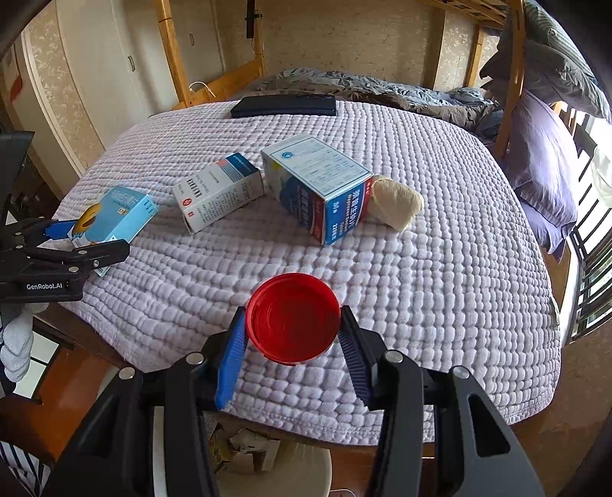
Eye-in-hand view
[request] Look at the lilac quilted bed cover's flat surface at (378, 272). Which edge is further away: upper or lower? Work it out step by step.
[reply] Normal (right, down, forward): x=-0.01, y=-0.57, z=-0.82
Result: upper
